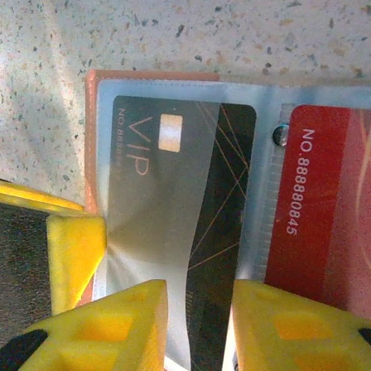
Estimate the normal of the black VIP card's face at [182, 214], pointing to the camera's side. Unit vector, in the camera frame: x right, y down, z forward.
x=-0.59, y=0.08, z=-0.80

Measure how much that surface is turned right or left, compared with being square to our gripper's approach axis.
36 deg left

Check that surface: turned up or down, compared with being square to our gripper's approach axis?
Up

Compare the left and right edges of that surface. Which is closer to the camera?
The right edge

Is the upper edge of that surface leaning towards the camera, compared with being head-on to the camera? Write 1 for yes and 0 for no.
1

